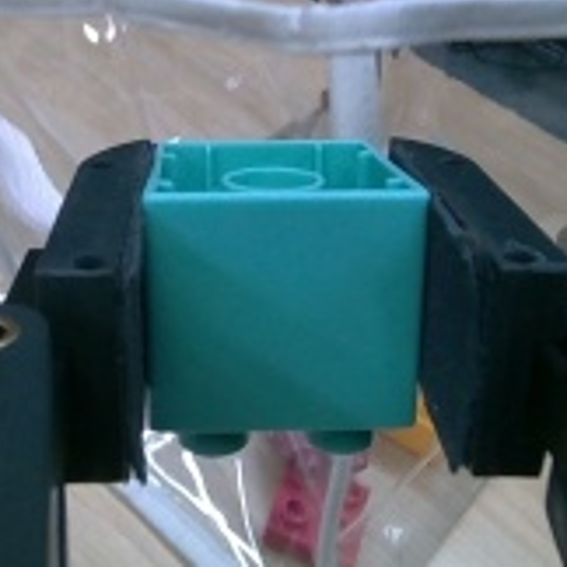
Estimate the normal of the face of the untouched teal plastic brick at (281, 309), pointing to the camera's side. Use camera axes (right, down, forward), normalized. (0.09, 0.35, -0.93)
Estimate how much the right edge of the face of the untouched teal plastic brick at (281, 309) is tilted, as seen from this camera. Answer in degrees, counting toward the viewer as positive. -5
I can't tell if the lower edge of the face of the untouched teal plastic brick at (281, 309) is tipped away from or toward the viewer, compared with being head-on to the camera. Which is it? away from the viewer
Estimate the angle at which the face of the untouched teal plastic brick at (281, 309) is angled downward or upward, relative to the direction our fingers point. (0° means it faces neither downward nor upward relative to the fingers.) 8 degrees upward
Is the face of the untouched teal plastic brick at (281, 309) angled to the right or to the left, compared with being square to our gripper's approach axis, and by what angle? 1 degree to the left
